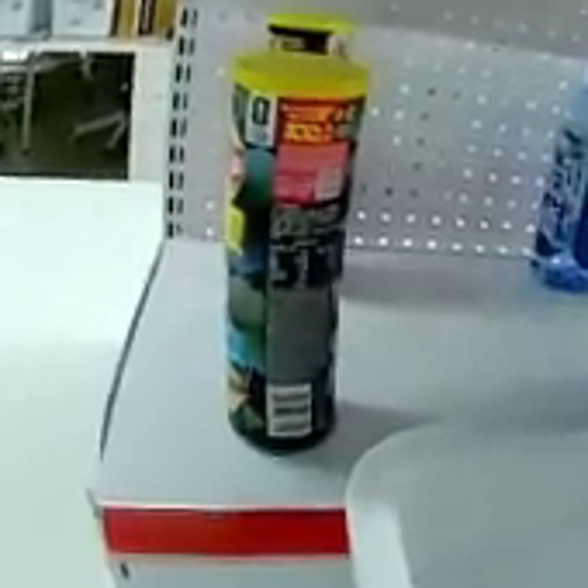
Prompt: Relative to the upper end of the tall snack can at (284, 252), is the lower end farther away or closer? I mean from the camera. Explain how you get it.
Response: Ends: lower (283, 451); upper (304, 54)
Axis, upper to lower (right, down, forward): [-0.04, 0.87, 0.49]
Result: farther away

